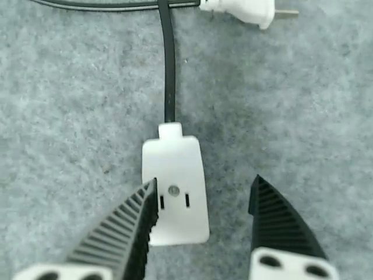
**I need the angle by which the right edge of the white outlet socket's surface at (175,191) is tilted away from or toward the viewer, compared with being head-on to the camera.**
0 degrees

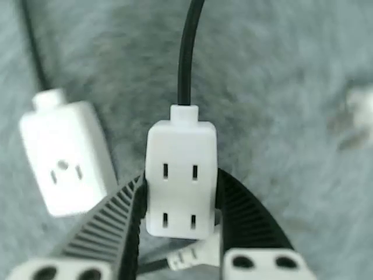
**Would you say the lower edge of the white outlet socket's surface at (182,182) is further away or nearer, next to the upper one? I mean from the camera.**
further away

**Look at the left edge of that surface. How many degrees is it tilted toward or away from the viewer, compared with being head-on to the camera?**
away by 4 degrees

